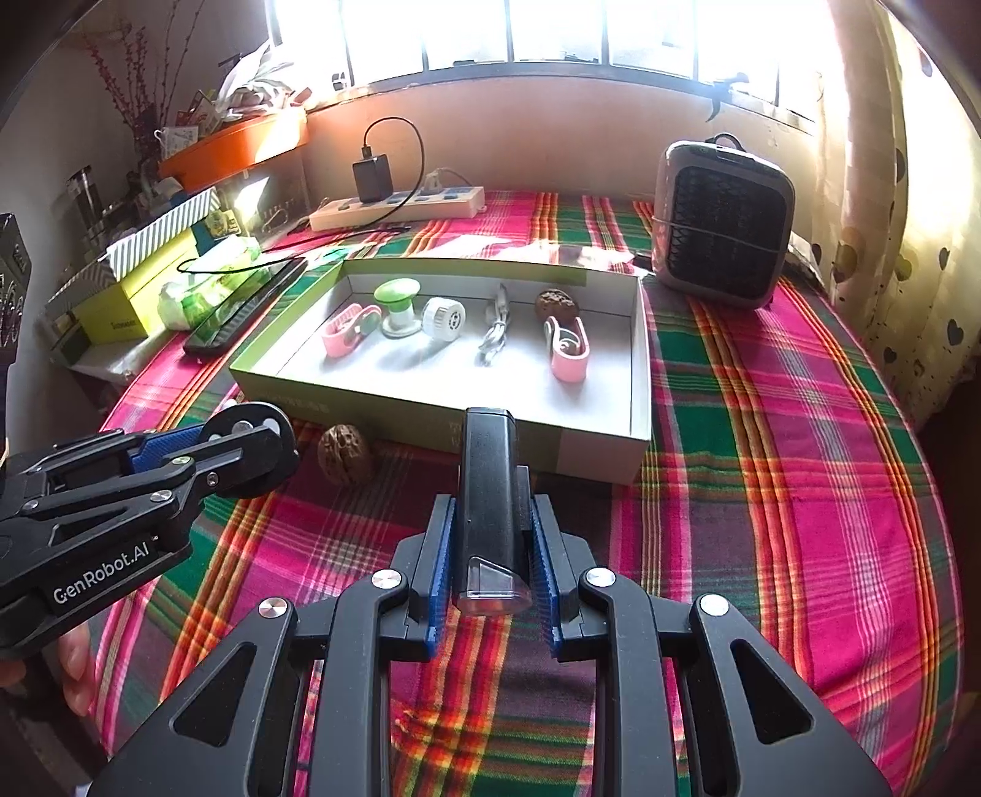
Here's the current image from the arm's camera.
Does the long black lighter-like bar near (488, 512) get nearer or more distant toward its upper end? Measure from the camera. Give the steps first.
Ends: upper (489, 407); lower (486, 615)
Axis, lower to upper (right, down, forward): [0.01, -0.71, 0.71]
Result: more distant

